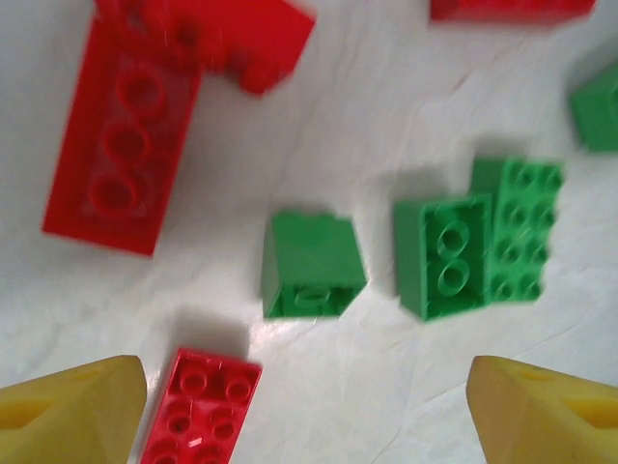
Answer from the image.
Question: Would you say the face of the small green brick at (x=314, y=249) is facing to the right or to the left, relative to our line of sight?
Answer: to the right

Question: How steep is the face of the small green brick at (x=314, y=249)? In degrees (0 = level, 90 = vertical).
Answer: 48°

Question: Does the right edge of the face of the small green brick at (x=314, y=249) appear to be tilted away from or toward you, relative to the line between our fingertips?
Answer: away from me

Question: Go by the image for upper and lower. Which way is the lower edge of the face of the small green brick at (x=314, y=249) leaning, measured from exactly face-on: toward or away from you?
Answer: toward me

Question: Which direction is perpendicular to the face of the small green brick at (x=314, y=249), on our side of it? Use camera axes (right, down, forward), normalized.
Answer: x=0.26, y=-0.61, z=-0.75

